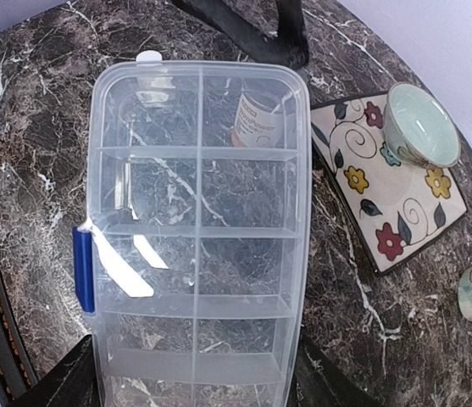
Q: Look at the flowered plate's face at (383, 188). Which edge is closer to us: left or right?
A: the left edge
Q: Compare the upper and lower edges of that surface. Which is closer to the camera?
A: the lower edge
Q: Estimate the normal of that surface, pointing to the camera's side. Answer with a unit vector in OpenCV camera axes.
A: [0.17, -0.38, -0.91]
